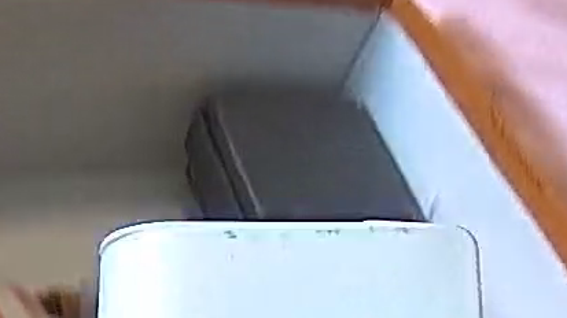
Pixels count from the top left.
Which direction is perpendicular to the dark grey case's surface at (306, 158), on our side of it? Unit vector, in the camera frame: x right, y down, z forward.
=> x=0.32, y=-0.73, z=-0.60
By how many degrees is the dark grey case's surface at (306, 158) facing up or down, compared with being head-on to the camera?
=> up by 51 degrees
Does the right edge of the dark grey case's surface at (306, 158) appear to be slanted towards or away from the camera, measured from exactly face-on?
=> away
